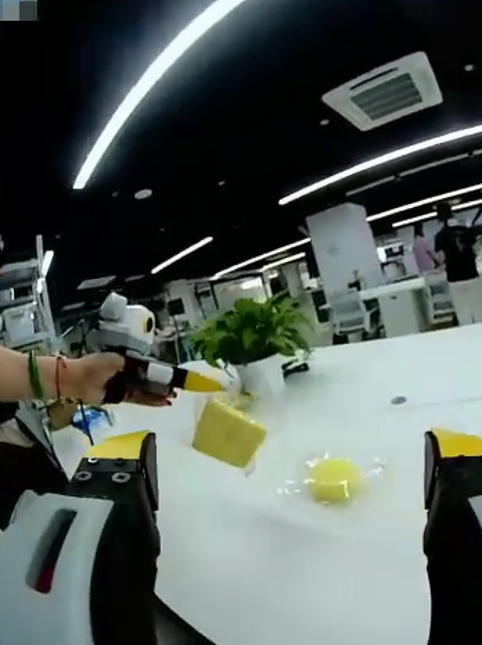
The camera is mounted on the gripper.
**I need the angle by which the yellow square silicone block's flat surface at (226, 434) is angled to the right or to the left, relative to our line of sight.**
7° left

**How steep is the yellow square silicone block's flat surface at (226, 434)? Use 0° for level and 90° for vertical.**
73°

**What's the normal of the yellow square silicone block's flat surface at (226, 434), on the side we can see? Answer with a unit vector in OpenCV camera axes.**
(-0.06, -0.21, -0.97)

